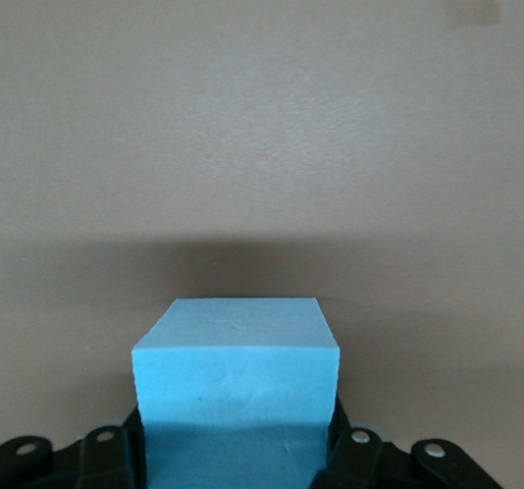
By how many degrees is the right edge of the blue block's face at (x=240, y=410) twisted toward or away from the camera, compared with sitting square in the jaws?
away by 1°

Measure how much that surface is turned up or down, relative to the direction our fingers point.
down by 8°

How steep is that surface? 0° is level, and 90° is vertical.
4°

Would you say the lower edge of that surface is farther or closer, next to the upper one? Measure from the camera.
farther

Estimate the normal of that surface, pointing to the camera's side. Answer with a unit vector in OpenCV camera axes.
[0.01, 0.22, -0.97]

